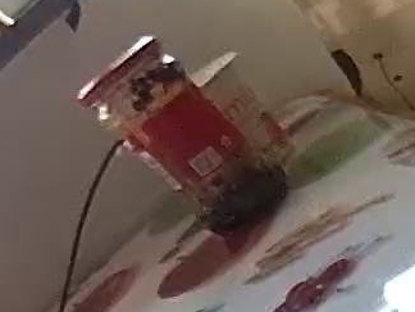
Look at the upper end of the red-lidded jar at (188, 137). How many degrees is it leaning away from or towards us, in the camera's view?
7 degrees towards

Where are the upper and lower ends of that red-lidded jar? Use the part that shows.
(111, 62) and (261, 216)

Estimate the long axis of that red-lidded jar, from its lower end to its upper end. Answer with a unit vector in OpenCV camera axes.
(-0.65, -0.74, -0.16)

